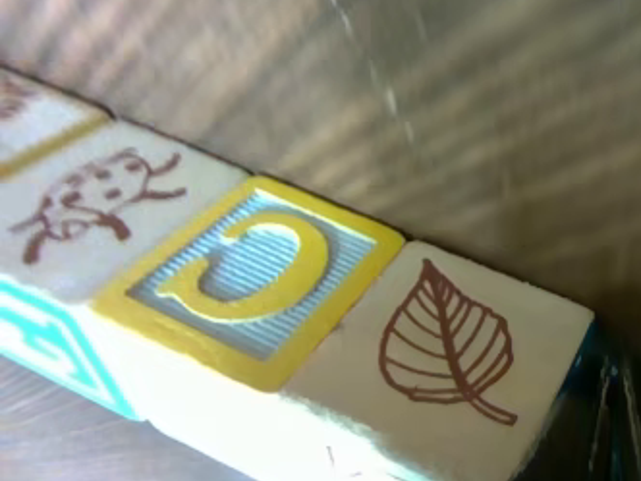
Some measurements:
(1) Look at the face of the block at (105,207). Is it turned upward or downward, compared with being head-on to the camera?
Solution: Upward.
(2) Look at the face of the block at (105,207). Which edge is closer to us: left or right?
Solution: The right edge.
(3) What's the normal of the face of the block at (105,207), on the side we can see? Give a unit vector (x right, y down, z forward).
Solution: [-0.21, -0.62, -0.76]
